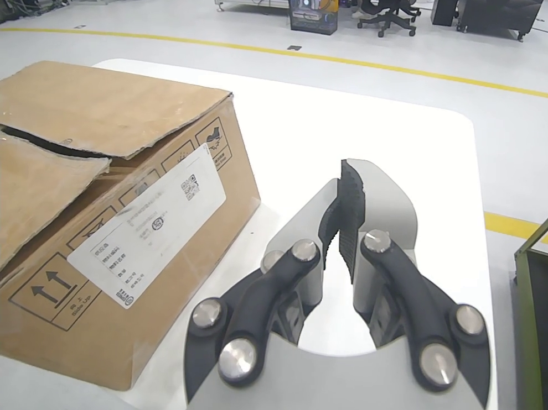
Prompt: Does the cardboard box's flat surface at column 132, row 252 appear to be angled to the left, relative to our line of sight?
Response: no

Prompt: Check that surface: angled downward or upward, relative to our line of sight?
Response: down

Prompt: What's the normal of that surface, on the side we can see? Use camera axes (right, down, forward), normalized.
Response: [0.86, 0.28, -0.43]

